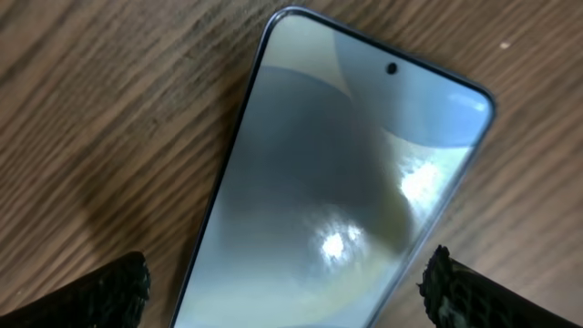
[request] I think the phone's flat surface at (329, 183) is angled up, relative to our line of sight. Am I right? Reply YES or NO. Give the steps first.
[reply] Normal (right, down, forward): [0.03, 0.34, -0.94]
Result: NO
